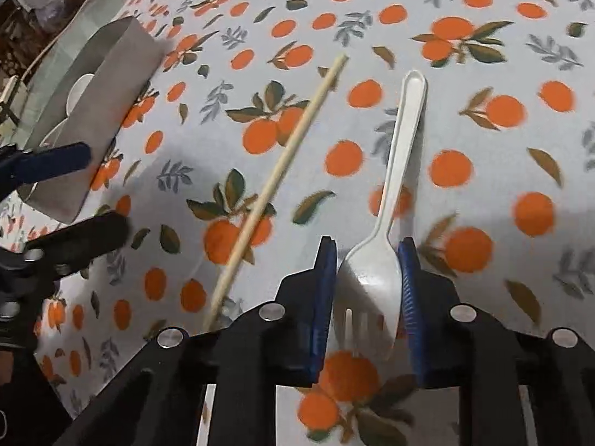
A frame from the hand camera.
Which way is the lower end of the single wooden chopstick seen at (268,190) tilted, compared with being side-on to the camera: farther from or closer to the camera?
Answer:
closer to the camera
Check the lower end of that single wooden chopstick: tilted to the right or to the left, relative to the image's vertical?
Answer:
to the left
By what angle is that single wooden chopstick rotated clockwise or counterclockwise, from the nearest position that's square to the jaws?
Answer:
27° clockwise
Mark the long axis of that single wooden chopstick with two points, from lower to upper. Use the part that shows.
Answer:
(203,330) and (344,54)
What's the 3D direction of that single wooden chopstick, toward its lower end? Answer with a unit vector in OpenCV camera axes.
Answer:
(-0.43, 0.90, -0.10)
